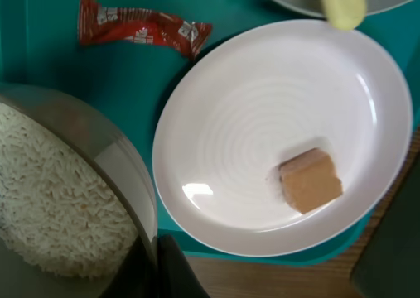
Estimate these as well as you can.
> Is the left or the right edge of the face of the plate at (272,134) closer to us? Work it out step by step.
Normal (right, down, forward): (0.16, 0.37, -0.91)
Result: Left.
